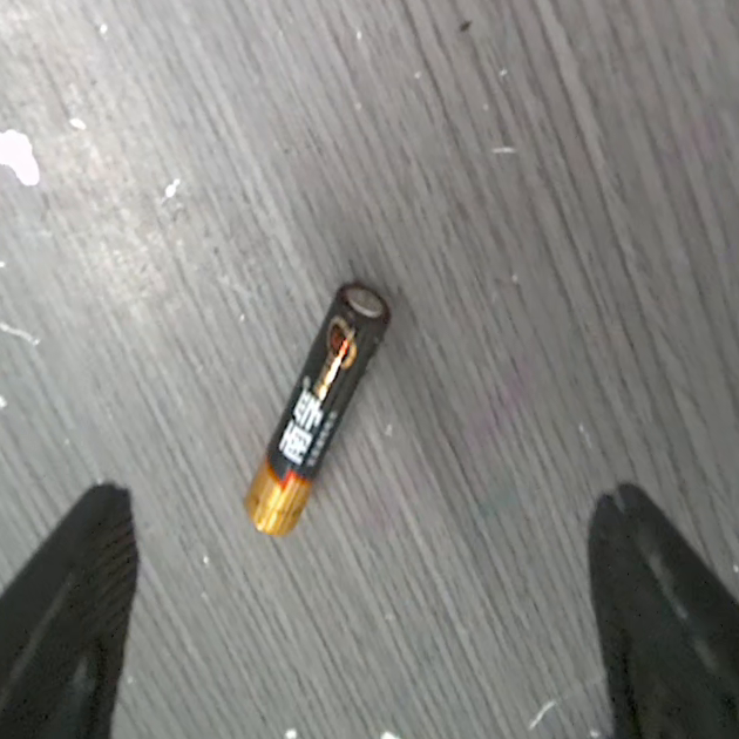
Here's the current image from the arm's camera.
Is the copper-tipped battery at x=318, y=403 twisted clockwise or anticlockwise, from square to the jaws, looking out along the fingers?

clockwise

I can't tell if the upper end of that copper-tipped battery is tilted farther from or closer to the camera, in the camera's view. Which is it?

closer

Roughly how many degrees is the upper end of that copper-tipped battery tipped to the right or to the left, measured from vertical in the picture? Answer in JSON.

{"direction": "right", "degrees": 24}

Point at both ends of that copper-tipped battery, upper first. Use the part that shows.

x=368, y=288 and x=262, y=531

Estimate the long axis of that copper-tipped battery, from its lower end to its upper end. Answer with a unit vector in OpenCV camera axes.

(0.39, -0.77, -0.50)

